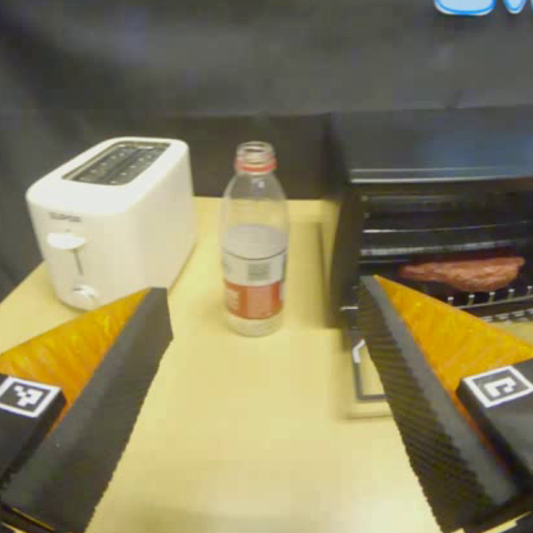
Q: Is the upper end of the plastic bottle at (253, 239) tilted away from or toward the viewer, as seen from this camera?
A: toward the viewer
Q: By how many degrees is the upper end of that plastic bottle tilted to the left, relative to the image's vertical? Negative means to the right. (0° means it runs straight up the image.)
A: -1
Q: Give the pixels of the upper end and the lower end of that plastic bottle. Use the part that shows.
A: (254, 142) and (251, 335)
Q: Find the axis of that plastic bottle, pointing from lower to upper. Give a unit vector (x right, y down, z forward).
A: x=0.02, y=-0.85, z=-0.53
